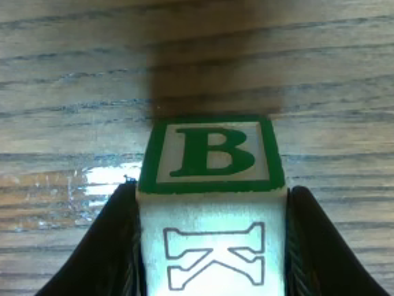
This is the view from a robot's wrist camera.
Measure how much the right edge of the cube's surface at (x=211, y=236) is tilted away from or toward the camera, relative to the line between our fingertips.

2 deg away.

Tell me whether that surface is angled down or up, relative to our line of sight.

Down.

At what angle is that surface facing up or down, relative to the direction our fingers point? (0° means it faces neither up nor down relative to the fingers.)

11 deg up.

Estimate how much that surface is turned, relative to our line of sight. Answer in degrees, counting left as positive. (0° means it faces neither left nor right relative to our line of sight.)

1

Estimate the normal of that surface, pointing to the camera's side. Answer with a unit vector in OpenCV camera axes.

x=-0.04, y=0.44, z=-0.90

